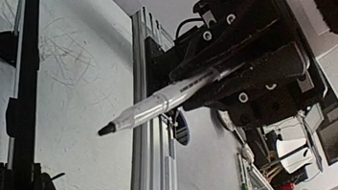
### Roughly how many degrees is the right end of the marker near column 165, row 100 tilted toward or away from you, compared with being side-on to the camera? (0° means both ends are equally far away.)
44 deg away from me.

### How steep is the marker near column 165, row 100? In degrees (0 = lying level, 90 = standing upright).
27 deg.

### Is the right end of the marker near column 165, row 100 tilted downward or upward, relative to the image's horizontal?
Upward.

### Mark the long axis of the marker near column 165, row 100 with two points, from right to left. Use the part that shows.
column 231, row 62 and column 98, row 133

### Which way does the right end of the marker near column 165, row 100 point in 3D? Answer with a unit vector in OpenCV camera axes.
[0.66, -0.33, 0.67]

